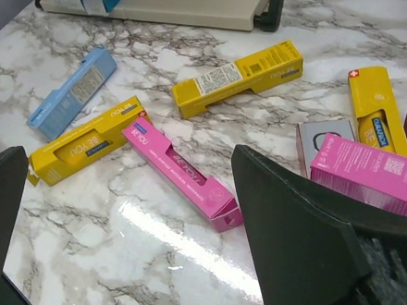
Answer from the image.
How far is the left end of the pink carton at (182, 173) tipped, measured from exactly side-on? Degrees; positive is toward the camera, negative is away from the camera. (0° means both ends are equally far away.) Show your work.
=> Ends: left (128, 125); right (239, 226)
Axis, right to left (right, down, forward): [-0.68, -0.55, 0.50]
Result: -31
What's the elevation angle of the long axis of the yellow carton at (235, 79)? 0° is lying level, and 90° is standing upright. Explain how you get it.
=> Ends: right (300, 54); left (175, 103)
Axis, left to right (right, down, forward): [0.93, -0.36, 0.00]
Up: [-0.21, -0.52, -0.83]
Result: 1 deg
